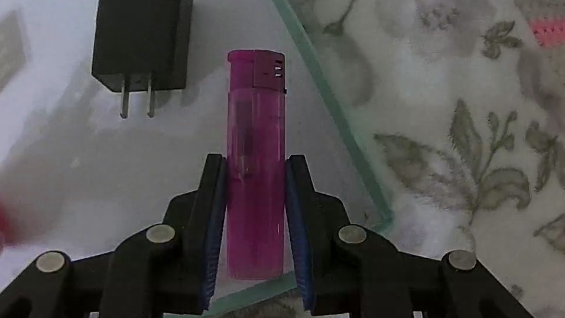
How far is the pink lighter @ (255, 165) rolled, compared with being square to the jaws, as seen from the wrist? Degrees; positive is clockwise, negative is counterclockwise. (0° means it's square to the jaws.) -1
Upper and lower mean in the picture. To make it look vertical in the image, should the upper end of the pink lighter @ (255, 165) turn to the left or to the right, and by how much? turn it 1° to the right
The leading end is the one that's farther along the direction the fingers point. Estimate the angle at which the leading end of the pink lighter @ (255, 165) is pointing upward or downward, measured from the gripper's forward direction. 61° upward
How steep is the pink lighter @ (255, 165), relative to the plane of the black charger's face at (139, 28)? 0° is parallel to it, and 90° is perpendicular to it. 4°
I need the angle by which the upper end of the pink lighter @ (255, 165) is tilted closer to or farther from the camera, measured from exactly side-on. 1° closer to the camera
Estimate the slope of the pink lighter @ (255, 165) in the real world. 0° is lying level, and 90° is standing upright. 12°
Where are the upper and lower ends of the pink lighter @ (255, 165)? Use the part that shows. (253, 49) and (256, 280)
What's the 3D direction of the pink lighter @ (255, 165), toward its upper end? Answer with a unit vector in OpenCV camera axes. [-0.02, -1.00, 0.00]
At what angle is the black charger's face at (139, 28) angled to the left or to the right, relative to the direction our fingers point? 4° to the left
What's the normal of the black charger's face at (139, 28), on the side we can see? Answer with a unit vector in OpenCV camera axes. [0.02, -0.06, -1.00]
